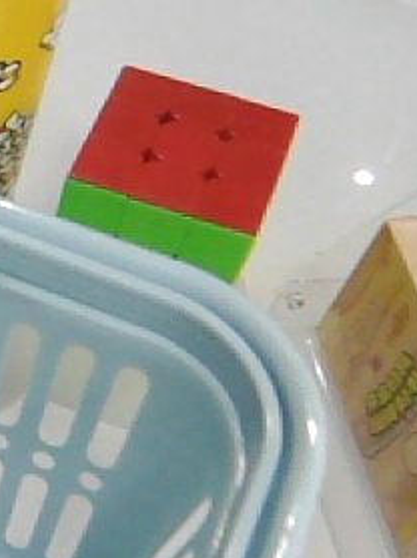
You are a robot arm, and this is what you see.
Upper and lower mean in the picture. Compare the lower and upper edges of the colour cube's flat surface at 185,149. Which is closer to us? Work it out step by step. Normal (right, down, forward): x=0.29, y=-0.65, z=-0.70
Result: Lower.
